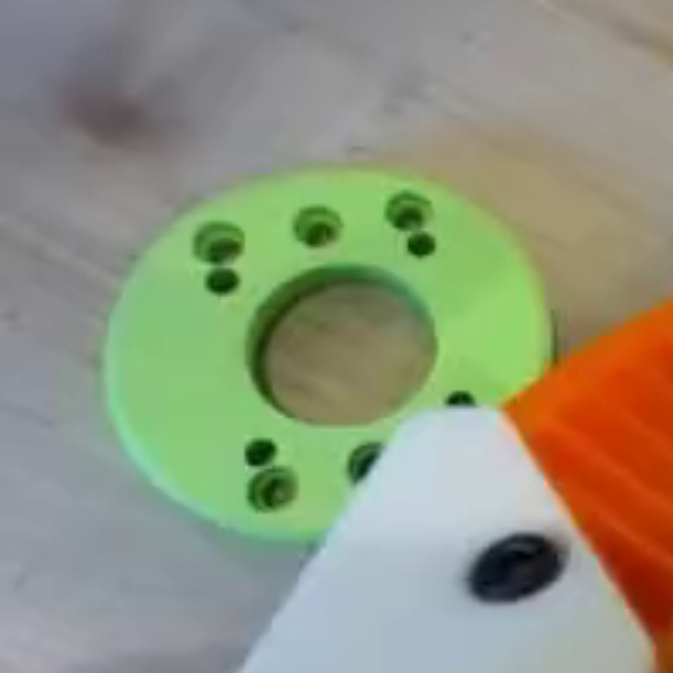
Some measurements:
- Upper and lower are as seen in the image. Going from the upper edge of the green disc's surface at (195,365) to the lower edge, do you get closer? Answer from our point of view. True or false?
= True
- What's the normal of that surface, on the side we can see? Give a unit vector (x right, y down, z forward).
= [-0.05, -0.19, -0.98]
